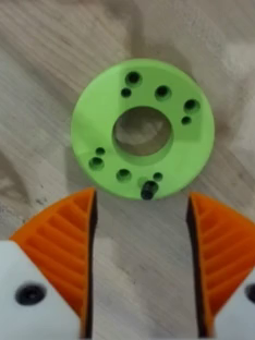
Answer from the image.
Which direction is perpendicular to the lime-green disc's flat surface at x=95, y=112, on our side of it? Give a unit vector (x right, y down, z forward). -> [0.00, 0.37, -0.93]
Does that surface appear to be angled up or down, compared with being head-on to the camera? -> down
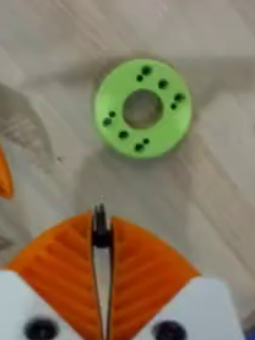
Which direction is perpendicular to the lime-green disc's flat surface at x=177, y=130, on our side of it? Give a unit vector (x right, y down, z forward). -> [0.07, 0.22, -0.97]
